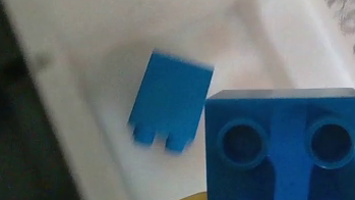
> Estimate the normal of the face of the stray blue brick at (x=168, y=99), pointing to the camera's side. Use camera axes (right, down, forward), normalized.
(0.12, -0.25, -0.96)
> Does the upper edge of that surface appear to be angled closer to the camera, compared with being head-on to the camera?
No
